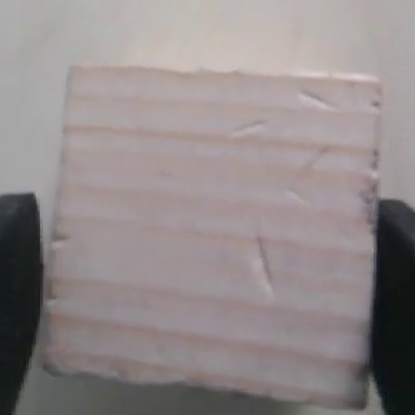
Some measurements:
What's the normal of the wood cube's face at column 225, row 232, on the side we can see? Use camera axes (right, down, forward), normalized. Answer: [-0.09, 0.07, -0.99]
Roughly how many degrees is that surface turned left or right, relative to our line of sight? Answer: Left by 4 deg
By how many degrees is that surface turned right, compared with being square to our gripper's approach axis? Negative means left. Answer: -7
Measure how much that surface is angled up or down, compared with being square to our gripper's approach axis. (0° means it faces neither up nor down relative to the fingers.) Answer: Up by 28 deg
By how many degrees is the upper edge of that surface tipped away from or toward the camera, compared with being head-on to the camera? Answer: Toward the camera by 6 deg
